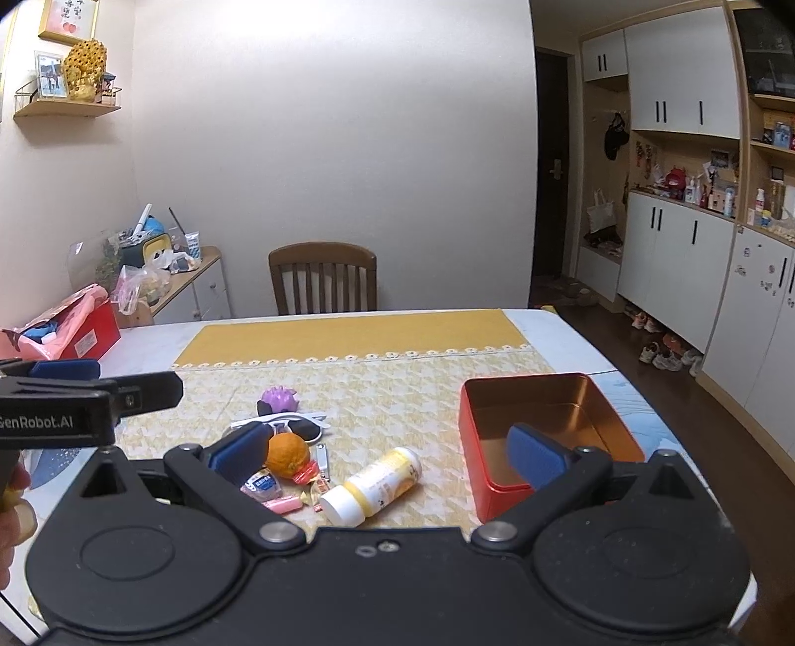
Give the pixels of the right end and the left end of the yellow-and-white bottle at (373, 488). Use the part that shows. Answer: (417, 457) and (328, 518)
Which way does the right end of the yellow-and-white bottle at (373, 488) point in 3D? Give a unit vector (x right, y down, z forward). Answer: [0.72, -0.31, 0.62]
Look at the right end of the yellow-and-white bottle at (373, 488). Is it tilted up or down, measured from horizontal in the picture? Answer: up
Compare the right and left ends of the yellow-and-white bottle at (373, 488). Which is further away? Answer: the right end
